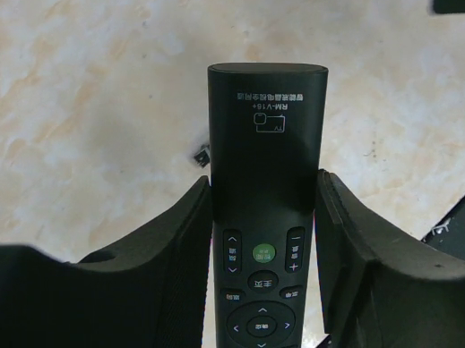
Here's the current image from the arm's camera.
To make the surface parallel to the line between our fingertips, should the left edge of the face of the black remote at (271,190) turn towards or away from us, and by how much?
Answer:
Turn it away from us by 5°
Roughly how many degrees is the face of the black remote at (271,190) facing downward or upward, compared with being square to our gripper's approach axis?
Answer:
Up by 29°
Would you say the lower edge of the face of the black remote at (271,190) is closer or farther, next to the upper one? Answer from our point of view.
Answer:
Farther
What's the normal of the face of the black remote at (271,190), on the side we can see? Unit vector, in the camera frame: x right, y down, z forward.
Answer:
x=0.01, y=0.46, z=-0.89
